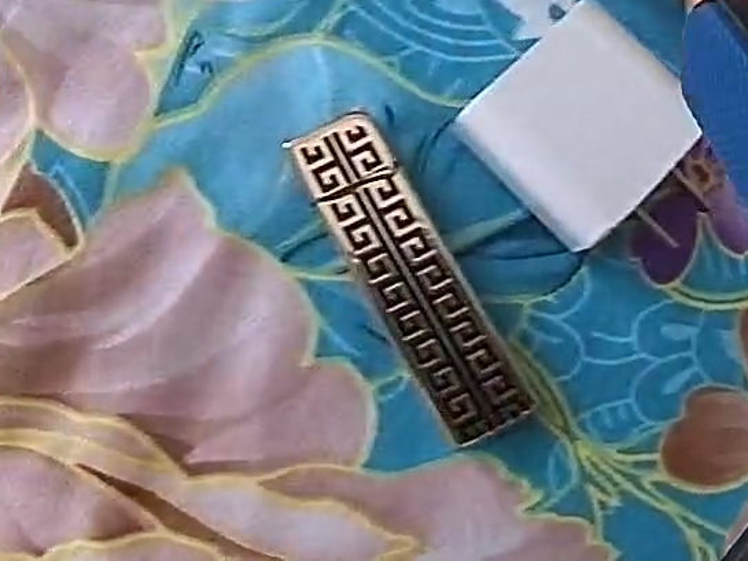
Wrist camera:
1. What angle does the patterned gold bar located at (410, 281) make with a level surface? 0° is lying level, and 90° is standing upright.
1 degree.
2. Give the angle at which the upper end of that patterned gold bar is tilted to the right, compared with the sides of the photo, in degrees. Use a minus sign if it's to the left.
-32
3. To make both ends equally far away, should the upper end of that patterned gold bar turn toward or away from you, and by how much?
Turn it away from me by 2 degrees.
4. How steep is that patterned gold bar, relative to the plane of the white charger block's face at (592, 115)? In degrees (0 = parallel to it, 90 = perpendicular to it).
1 degree.
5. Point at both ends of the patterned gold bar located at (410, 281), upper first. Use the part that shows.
(318, 127) and (505, 429)
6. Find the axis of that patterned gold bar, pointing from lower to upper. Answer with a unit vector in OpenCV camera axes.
[-0.49, -0.87, 0.00]
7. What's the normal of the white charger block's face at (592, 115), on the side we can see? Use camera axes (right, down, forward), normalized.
[0.00, 0.02, -1.00]
